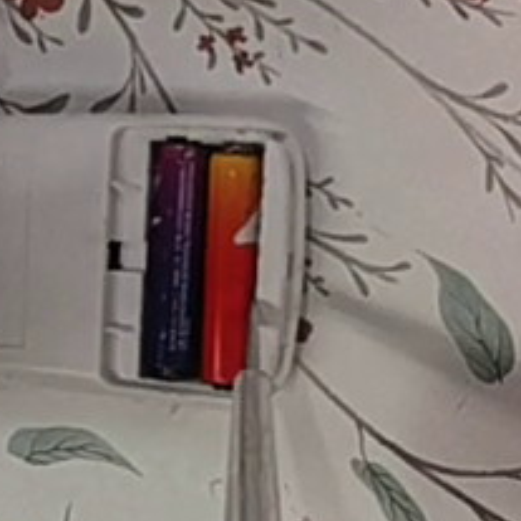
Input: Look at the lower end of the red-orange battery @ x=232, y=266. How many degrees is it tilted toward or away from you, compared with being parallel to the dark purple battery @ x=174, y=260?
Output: 1 degree toward
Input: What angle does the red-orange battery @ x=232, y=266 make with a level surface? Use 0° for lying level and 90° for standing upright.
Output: 0 degrees
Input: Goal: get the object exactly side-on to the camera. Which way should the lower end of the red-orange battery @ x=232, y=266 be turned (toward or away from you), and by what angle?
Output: turn it 2 degrees toward me
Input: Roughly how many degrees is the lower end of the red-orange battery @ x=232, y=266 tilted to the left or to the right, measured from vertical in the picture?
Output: 4 degrees left
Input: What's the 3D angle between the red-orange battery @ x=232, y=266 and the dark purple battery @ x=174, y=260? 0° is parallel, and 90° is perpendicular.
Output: 1 degree
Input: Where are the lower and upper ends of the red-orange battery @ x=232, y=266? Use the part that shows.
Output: x=223, y=386 and x=240, y=145
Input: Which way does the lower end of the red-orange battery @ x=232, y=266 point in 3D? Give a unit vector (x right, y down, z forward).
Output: [-0.07, 1.00, 0.03]
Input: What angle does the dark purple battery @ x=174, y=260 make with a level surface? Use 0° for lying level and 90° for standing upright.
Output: 1 degree
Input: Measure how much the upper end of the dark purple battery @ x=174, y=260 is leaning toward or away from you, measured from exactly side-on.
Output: 4 degrees toward
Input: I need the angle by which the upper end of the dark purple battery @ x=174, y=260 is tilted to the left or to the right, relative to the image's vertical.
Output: 4 degrees right
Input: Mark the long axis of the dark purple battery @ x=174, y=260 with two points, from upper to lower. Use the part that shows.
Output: x=183, y=141 and x=167, y=379
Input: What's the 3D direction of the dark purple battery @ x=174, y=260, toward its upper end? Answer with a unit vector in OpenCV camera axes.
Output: [0.08, -1.00, -0.05]
